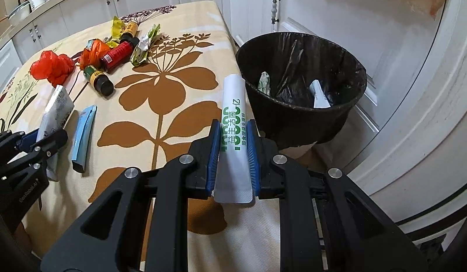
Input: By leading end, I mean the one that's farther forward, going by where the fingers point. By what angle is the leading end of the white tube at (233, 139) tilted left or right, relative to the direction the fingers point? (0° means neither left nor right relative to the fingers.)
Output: 0 degrees.
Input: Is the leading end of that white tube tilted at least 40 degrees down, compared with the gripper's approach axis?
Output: No.
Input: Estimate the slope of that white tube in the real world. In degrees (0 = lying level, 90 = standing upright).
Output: 2 degrees.
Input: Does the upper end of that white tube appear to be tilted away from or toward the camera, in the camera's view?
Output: Away from the camera.
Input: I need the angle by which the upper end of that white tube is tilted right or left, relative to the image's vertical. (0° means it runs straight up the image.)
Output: 0 degrees.
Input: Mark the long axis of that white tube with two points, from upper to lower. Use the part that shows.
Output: (233, 74) and (233, 203)
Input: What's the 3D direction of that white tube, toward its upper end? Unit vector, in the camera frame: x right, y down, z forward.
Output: (0.00, -0.87, 0.49)
